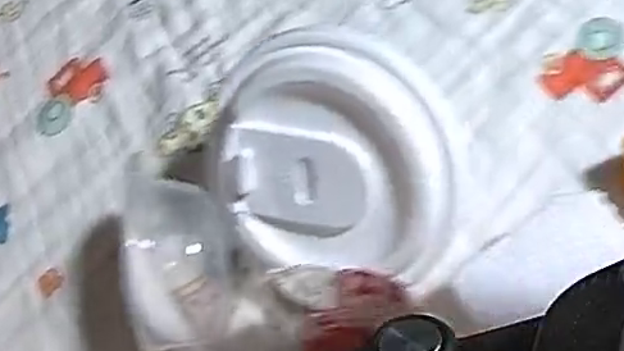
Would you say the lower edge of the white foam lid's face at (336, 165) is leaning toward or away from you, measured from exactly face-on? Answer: away
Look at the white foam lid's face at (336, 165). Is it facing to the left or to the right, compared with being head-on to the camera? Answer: left
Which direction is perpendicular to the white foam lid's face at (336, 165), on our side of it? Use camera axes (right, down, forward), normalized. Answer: (-0.22, 0.27, -0.94)
